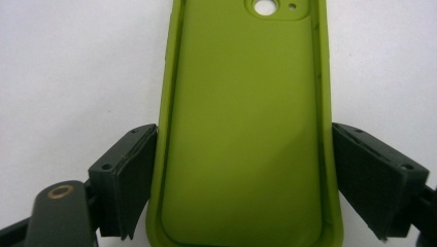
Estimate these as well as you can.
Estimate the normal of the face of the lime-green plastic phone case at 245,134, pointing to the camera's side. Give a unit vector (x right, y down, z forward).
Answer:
(-0.03, -0.23, -0.97)
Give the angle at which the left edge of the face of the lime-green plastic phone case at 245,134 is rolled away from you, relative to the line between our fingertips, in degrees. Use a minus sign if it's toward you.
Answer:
2
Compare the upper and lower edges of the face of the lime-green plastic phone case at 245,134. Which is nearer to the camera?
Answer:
Lower
